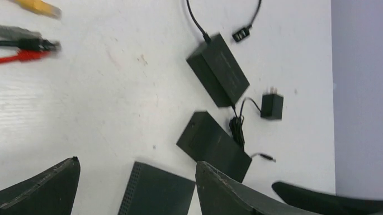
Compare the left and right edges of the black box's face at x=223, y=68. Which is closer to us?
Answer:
Left.
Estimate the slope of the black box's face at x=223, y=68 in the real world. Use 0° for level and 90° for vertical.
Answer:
0°.
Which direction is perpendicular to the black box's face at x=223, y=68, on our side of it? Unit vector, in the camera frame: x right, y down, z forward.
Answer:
x=0.65, y=-0.09, z=-0.76
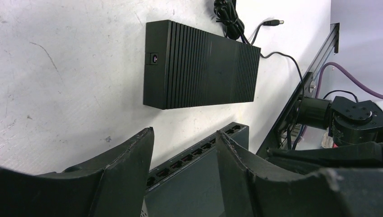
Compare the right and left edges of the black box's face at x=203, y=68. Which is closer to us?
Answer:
Left.
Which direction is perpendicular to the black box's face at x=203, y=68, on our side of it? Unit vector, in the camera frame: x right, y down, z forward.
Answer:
x=0.70, y=0.19, z=-0.69
